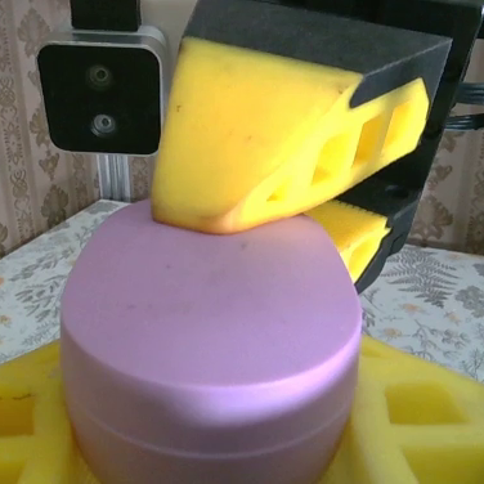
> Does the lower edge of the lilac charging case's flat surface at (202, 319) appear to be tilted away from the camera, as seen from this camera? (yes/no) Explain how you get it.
Normal (right, down, forward): x=0.05, y=-0.86, z=-0.51
Result: no
